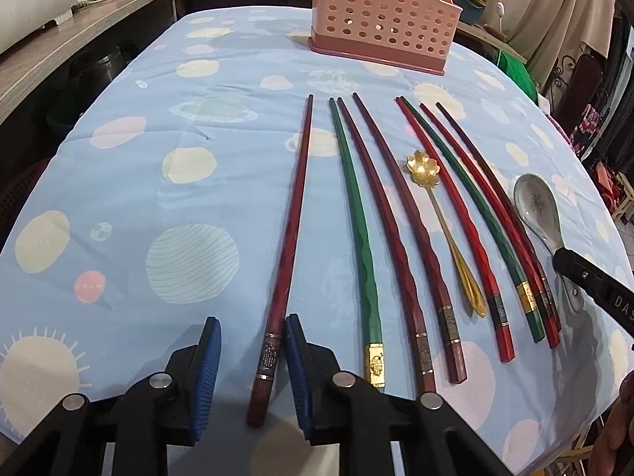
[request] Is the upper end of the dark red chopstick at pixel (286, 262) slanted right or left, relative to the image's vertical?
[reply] Right
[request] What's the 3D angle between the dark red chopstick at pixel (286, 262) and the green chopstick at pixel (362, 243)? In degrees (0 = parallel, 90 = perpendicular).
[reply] 8°
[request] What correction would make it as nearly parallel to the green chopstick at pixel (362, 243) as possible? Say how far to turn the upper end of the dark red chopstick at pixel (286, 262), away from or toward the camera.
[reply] Turn it toward the camera by 1°
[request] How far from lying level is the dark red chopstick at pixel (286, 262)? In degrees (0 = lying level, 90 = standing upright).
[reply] 0°
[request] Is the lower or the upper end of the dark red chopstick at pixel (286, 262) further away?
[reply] Upper
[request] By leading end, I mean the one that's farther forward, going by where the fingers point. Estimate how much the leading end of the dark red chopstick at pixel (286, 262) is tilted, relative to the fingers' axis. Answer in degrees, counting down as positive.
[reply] -43
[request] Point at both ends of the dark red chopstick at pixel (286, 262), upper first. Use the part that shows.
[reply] (310, 94) and (254, 427)
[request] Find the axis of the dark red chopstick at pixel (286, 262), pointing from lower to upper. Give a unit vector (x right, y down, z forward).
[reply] x=0.08, y=-0.82, z=0.57
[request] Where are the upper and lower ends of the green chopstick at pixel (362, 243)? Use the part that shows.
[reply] (331, 98) and (374, 390)
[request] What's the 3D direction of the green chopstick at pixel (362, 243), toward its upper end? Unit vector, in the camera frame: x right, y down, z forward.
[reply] x=-0.05, y=-0.84, z=0.55
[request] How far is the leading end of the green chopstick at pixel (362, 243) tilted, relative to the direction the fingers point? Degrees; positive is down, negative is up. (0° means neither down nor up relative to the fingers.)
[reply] -44
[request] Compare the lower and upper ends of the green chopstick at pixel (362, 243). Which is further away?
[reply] Upper
